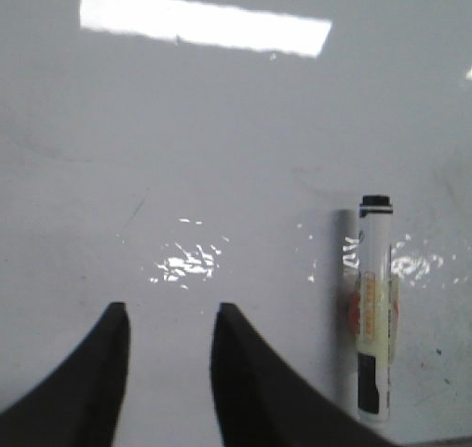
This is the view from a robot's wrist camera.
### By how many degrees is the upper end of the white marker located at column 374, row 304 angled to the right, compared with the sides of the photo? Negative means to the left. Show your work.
Ends: upper column 377, row 195; lower column 372, row 422
Result: 1

